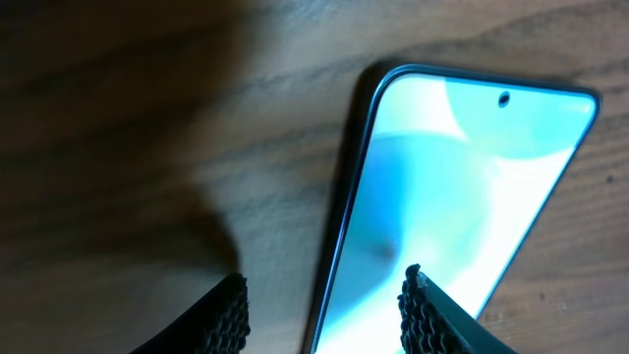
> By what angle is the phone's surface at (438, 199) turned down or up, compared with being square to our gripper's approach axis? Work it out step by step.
Normal (right, down, forward): (0.23, 0.48, -0.85)
Fingers: (0.01, -0.44, 0.90)
Result: Down by 3°.
